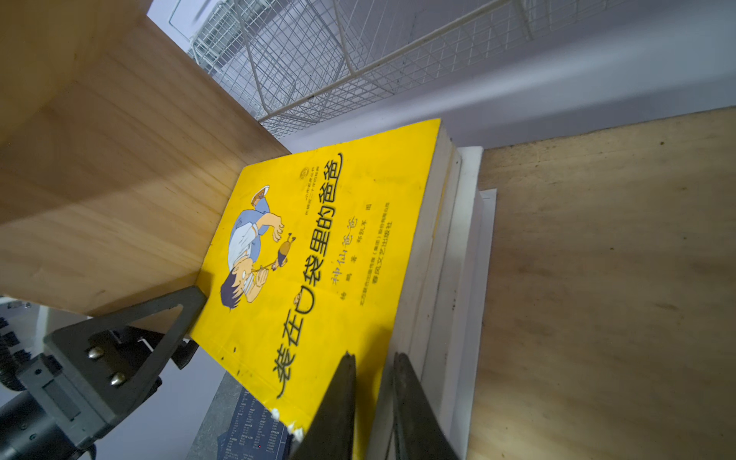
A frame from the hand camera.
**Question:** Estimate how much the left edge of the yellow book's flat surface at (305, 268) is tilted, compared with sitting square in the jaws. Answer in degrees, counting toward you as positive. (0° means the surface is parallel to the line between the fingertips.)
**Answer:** -37

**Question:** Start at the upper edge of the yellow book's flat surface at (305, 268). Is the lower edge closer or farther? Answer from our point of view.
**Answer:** Closer.

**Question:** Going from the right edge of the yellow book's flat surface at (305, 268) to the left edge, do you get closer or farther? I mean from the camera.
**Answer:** Farther.

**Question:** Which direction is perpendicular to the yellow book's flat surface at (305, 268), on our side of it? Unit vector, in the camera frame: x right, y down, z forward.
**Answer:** [-0.61, -0.38, -0.70]

